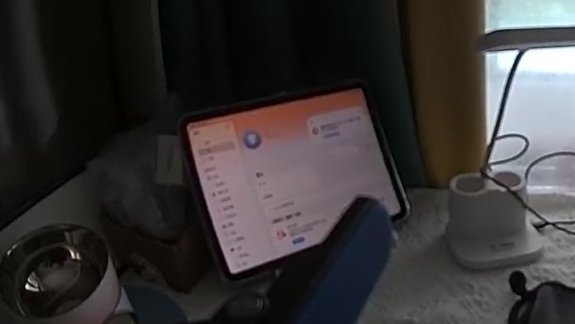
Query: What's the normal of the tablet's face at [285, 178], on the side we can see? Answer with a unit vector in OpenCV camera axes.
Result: x=0.29, y=-0.14, z=-0.95
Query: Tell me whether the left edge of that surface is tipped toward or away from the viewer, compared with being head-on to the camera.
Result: Toward the viewer
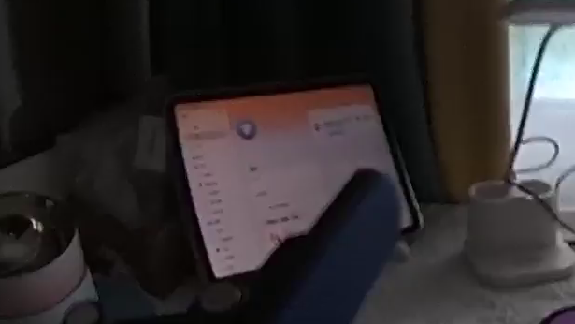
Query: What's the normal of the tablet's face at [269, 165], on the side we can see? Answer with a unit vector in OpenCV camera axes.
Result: x=0.31, y=-0.20, z=-0.93
